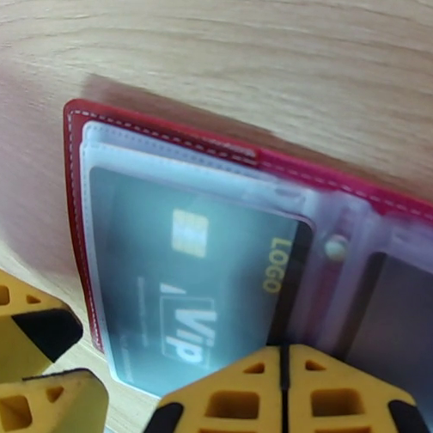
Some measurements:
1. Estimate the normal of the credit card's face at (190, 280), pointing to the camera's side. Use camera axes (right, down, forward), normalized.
(-0.38, 0.40, -0.83)
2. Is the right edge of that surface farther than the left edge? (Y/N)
N
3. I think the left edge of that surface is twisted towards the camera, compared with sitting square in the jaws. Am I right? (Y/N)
N
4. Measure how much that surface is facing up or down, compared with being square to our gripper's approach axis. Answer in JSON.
{"direction": "up", "degrees": 8}
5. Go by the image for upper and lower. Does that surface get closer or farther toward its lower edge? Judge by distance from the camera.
Farther
